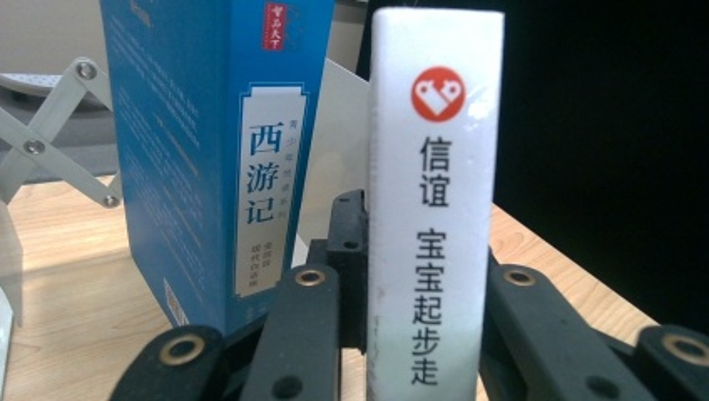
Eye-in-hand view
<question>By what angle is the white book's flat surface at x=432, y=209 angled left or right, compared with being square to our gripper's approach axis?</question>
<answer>2° left.</answer>
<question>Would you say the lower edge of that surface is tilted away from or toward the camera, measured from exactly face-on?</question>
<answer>Away from the camera.</answer>
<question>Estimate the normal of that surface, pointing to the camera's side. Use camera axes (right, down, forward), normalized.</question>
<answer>(-0.04, 0.21, -0.98)</answer>
